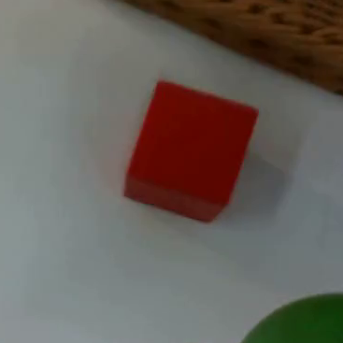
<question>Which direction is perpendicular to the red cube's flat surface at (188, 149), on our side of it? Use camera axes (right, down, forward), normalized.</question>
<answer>[0.09, -0.27, -0.96]</answer>
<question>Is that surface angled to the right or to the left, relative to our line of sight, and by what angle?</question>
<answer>7° to the right</answer>
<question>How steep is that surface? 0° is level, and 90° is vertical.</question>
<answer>3°</answer>
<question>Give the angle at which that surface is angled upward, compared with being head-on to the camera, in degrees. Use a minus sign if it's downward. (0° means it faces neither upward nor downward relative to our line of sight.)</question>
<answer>18</answer>
